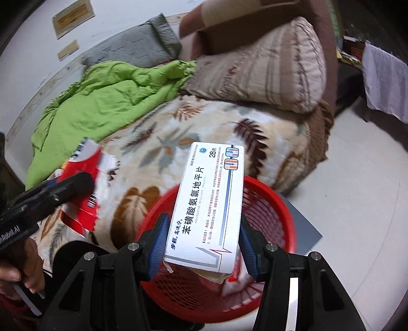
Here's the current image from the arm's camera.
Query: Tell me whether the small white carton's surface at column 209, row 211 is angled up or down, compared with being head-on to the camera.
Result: Up
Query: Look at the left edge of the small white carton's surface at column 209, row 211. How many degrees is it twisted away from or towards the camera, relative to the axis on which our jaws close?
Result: Away by 7 deg
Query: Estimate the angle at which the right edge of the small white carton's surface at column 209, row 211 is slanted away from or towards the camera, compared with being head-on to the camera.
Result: Towards by 4 deg
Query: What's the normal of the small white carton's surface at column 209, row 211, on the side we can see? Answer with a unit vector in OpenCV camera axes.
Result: [-0.10, -0.58, -0.81]
